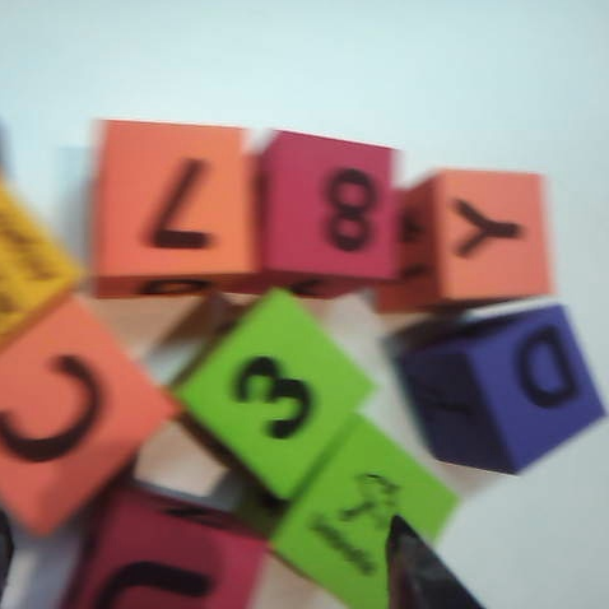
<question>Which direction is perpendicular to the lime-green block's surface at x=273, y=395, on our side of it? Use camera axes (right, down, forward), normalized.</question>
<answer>(0.40, -0.13, -0.91)</answer>
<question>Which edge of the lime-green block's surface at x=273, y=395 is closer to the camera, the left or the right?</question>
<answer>Left.</answer>
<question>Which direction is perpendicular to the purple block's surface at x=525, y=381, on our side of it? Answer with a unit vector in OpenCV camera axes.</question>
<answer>(0.38, -0.14, -0.91)</answer>
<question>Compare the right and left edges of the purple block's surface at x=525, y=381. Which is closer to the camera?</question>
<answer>Left.</answer>
